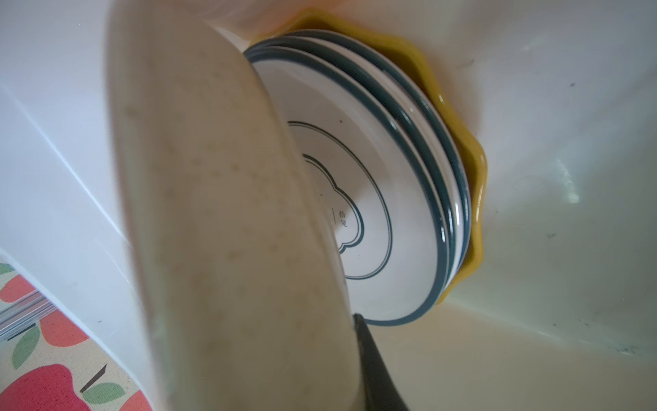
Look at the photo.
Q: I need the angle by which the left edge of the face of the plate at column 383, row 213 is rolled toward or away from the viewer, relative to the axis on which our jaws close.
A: away from the viewer by 43°
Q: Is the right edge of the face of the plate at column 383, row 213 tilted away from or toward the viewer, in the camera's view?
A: toward the viewer
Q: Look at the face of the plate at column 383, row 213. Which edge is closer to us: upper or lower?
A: the upper edge
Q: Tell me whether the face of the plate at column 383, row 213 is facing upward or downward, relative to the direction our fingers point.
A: downward
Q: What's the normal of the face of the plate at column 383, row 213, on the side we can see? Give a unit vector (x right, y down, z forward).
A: x=-0.68, y=0.53, z=-0.51
